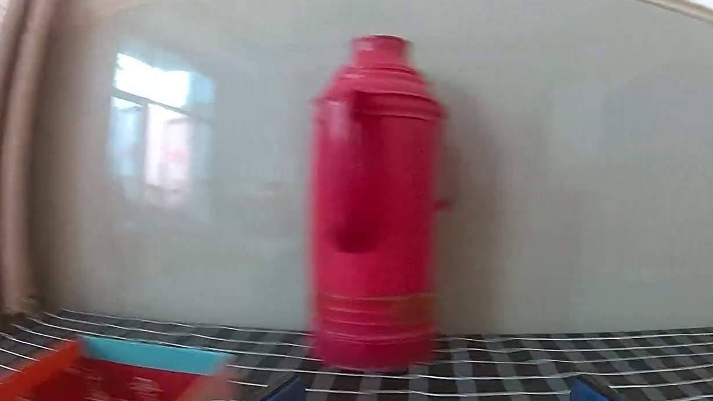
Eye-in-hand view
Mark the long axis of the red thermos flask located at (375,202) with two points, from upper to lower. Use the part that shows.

(379,36) and (378,370)

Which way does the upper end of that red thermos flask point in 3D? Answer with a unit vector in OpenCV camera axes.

[-0.01, -1.00, -0.05]

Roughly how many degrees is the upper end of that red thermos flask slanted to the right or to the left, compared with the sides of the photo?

0°

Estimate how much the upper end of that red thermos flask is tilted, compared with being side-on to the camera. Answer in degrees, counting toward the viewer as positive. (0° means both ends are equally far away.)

3

